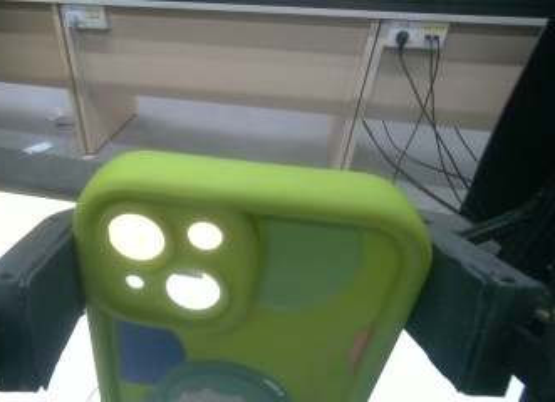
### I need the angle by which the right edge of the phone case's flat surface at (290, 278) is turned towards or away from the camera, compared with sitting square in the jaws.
6° towards the camera.

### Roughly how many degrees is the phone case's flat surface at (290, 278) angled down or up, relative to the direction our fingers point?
5° down.

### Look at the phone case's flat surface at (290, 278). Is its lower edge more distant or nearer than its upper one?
More distant.

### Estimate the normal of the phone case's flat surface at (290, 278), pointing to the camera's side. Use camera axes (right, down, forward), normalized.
x=0.09, y=0.39, z=-0.92

